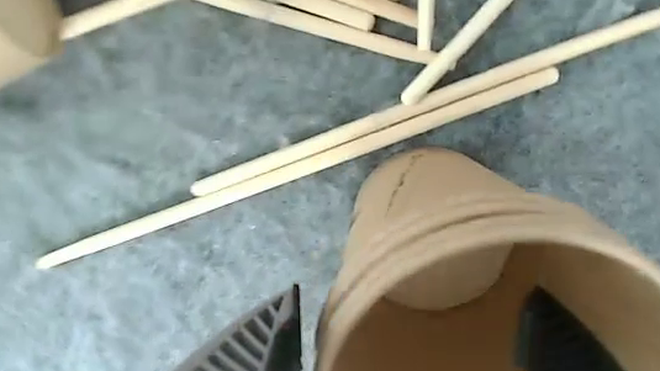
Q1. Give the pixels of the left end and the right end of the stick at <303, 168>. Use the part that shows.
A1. <36, 265> and <558, 74>

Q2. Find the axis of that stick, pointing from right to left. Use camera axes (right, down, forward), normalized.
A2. x=-0.93, y=0.33, z=0.15

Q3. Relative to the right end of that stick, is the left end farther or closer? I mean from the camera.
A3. farther

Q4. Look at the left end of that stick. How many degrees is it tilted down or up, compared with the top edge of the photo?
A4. down by 20°

